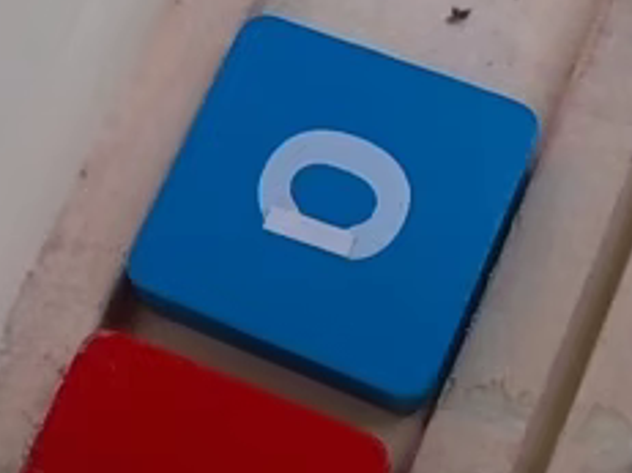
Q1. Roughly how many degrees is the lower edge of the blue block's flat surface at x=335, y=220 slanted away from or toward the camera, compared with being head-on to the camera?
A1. 23 degrees toward the camera

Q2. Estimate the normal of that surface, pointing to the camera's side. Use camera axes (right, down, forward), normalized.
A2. [0.00, -0.38, -0.93]

